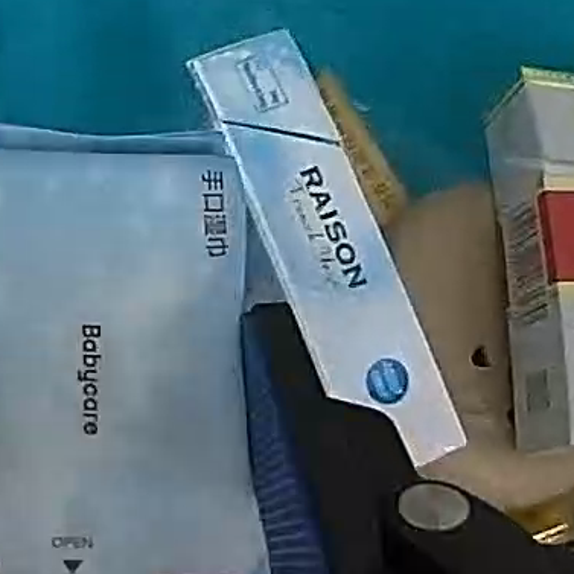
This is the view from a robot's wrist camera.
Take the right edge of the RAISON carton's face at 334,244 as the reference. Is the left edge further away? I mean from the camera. nope
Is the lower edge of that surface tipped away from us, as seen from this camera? nope
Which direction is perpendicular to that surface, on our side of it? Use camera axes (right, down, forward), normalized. x=0.27, y=-0.18, z=-0.94
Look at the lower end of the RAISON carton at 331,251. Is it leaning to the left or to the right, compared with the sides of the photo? right
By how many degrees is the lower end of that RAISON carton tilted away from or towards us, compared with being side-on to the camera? towards by 4 degrees
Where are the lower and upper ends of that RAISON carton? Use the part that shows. 427,464 and 228,40
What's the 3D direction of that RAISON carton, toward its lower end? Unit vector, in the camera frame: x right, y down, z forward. x=0.42, y=0.91, z=-0.05
